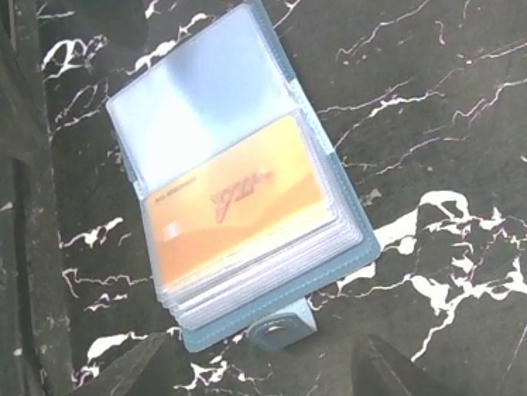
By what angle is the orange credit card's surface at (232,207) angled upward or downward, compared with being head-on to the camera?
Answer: 28 deg up
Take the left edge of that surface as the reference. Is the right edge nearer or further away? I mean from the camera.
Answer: Nearer
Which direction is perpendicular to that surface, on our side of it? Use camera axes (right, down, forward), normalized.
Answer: (-0.45, -0.43, -0.78)
